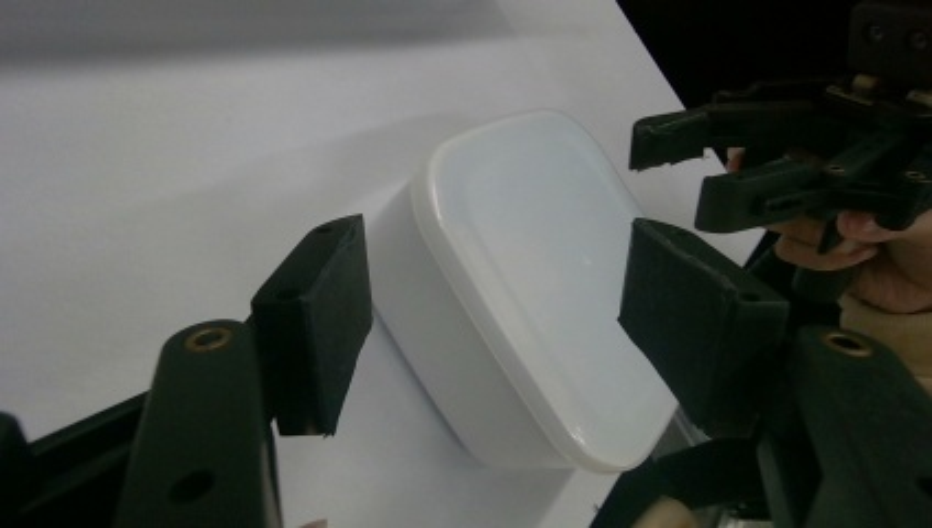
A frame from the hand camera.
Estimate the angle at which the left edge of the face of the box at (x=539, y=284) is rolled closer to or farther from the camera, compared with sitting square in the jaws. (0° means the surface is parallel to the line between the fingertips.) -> 37° closer
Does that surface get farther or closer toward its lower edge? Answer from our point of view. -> closer
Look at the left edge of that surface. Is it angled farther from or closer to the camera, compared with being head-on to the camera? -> closer
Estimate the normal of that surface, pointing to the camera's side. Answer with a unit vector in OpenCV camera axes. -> [0.61, -0.37, -0.70]
